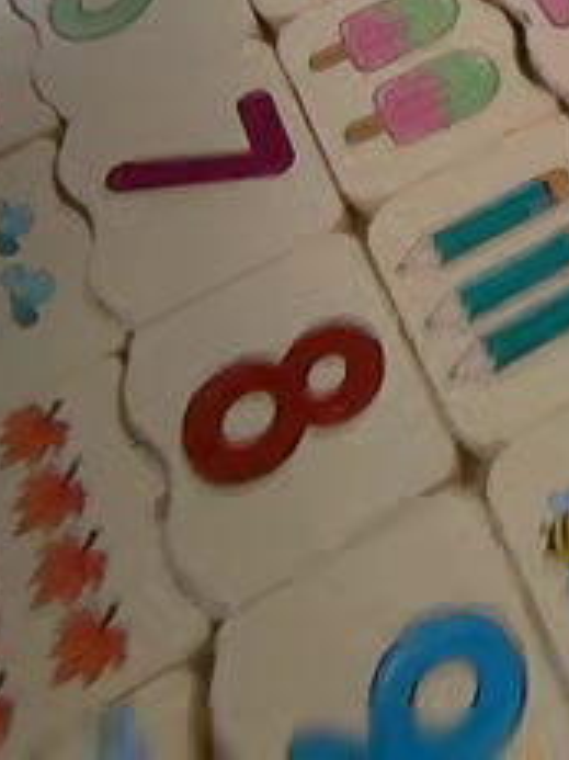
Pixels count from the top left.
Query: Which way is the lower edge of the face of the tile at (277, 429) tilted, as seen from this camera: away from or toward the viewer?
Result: Toward
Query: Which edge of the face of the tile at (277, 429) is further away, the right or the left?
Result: Left
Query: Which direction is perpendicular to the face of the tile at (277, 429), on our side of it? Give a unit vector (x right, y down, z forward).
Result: [-0.37, -0.44, -0.82]
